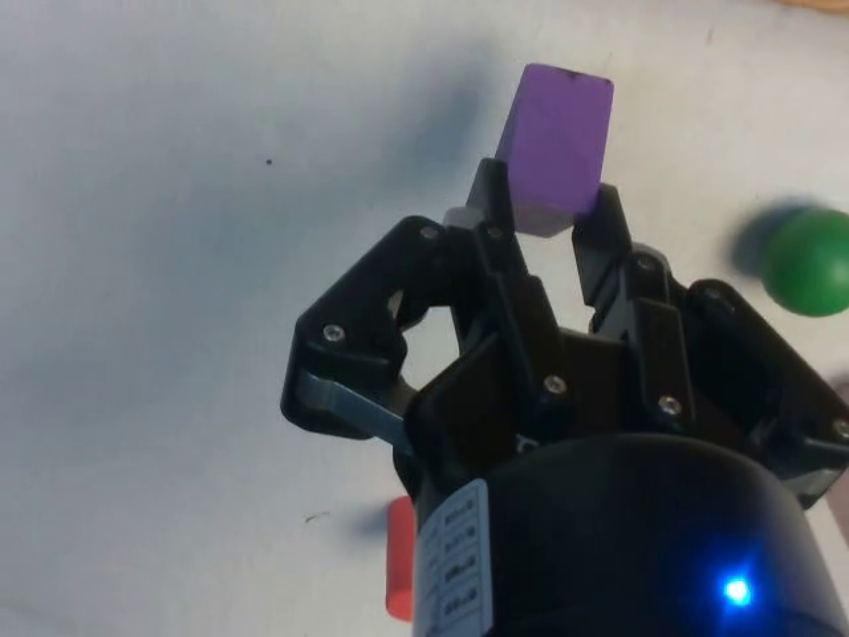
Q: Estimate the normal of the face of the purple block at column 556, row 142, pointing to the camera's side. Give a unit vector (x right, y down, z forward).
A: (0.10, -0.24, -0.97)
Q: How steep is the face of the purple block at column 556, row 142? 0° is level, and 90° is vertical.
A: 54°
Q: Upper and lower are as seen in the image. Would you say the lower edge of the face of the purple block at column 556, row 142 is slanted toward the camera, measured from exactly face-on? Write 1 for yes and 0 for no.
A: 1
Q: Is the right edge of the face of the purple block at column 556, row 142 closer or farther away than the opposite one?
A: Farther away
